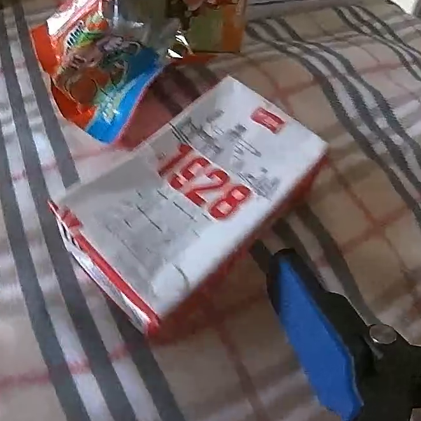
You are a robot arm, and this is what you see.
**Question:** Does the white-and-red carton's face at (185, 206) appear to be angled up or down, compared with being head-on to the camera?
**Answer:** Up.

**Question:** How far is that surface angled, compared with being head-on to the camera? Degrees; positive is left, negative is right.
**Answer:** -6

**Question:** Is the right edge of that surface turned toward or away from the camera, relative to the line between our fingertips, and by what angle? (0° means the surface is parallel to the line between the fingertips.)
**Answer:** Toward the camera by 2°.

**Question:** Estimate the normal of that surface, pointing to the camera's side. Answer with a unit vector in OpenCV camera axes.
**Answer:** [0.14, -0.51, -0.85]

